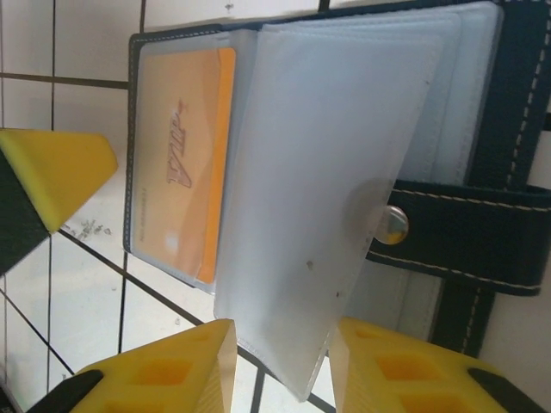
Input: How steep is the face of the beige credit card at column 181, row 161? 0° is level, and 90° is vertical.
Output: 1 degree.
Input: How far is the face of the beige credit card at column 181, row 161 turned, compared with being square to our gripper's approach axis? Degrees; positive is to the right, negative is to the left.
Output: -38
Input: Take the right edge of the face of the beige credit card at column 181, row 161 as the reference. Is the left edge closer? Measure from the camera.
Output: No.
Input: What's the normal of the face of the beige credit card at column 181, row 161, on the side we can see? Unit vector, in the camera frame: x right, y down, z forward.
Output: x=-0.60, y=0.07, z=-0.80
